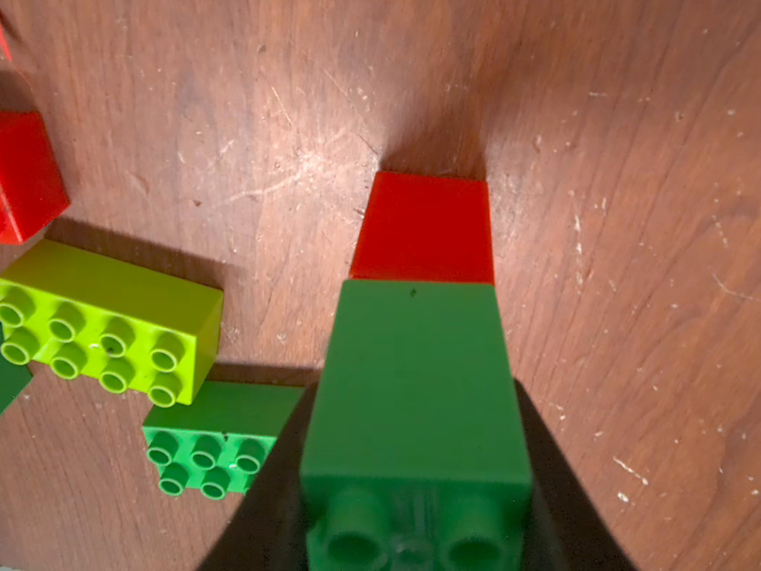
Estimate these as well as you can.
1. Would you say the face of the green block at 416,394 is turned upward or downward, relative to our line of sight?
Up
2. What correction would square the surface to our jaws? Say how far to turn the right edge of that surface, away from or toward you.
Turn it 2° toward me
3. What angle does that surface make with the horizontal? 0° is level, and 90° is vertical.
89°
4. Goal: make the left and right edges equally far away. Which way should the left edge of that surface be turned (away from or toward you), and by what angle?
Turn it 2° away from me
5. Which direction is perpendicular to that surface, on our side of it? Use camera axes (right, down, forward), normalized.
x=-0.01, y=-0.76, z=-0.65
